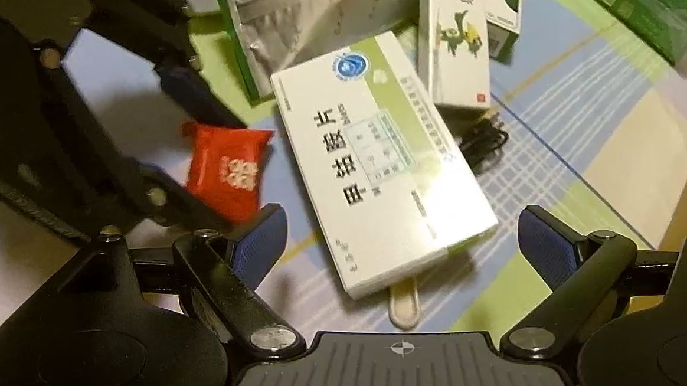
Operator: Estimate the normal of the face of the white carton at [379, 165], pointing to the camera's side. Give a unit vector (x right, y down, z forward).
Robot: x=-0.16, y=-0.36, z=-0.92
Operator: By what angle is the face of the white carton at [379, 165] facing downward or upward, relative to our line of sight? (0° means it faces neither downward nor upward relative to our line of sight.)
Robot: 25 deg upward
